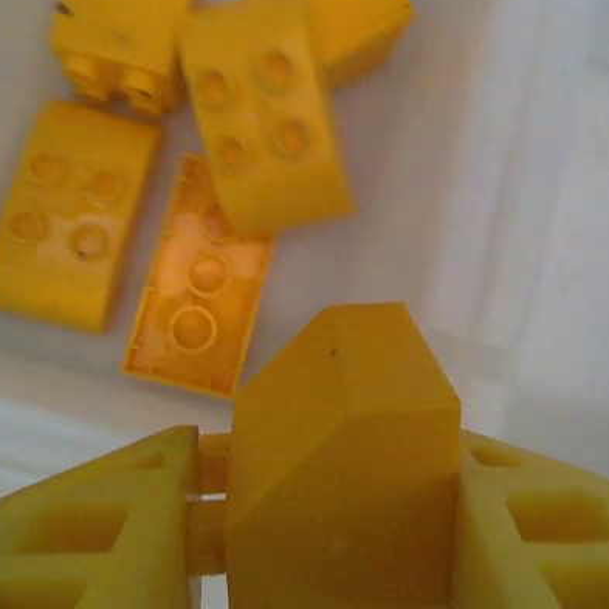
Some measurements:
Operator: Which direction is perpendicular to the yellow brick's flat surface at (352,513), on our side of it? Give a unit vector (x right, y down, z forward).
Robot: [-0.02, 0.36, -0.93]
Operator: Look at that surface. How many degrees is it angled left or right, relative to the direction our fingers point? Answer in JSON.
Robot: {"direction": "none", "degrees": 0}
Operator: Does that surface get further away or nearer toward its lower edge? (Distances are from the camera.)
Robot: further away
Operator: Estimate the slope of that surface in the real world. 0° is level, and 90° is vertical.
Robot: 23 deg
